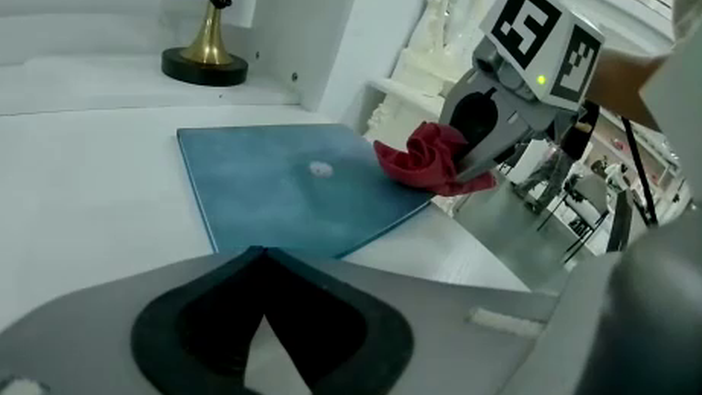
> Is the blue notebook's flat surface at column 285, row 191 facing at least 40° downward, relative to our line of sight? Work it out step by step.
Normal (right, down, forward): [0.42, -0.71, -0.56]
Result: No
